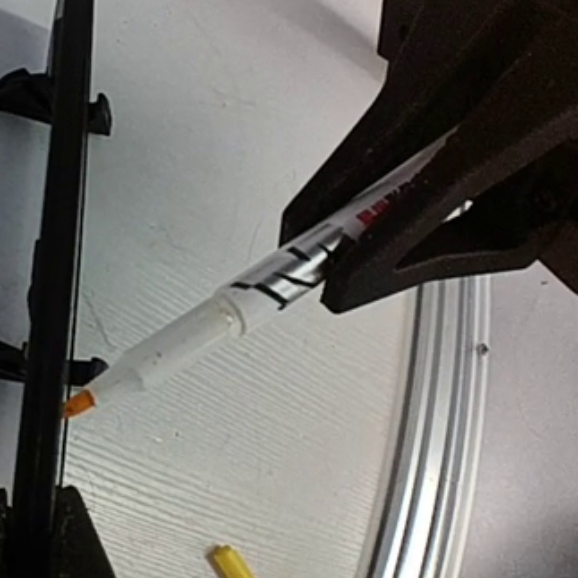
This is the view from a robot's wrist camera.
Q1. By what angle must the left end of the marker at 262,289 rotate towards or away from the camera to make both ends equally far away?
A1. turn it away from the camera by 24°

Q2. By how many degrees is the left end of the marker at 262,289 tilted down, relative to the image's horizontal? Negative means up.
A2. 36

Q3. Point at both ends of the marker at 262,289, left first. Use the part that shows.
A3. 66,417 and 446,143

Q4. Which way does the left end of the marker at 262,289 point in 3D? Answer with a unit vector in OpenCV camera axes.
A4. [-0.75, 0.54, -0.38]

